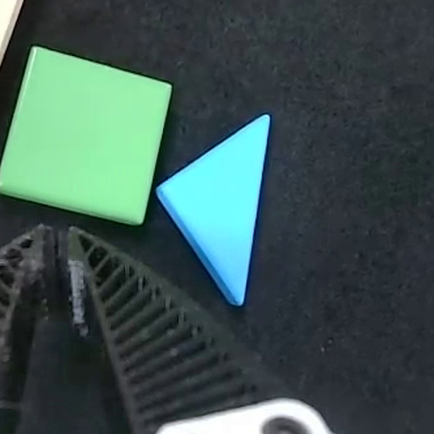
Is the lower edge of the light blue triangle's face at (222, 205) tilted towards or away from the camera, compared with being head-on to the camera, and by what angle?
Towards the camera by 5 degrees
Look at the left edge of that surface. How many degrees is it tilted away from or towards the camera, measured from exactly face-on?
Towards the camera by 19 degrees
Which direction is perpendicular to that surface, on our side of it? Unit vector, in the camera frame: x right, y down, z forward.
[0.31, -0.06, -0.95]
